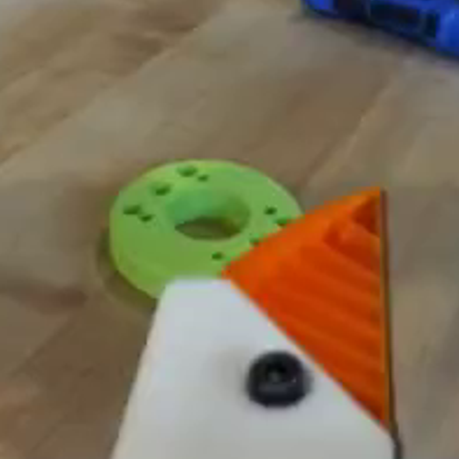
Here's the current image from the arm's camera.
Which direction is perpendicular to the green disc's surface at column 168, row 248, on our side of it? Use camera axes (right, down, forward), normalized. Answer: x=0.05, y=-0.75, z=-0.66
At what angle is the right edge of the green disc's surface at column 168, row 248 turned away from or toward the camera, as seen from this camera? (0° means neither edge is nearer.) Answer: Away from the camera by 1 degree.
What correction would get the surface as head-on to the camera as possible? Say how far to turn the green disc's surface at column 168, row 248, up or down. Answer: Turn it down by 47 degrees.
